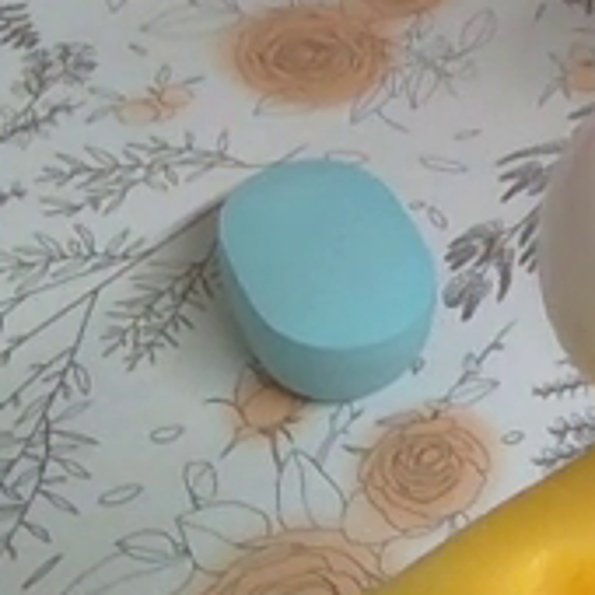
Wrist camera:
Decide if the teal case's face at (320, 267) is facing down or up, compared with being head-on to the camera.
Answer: Up
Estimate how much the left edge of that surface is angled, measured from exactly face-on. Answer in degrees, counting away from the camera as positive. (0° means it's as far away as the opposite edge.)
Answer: 1
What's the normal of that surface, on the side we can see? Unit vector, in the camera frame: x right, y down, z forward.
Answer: x=-0.03, y=-0.62, z=-0.79
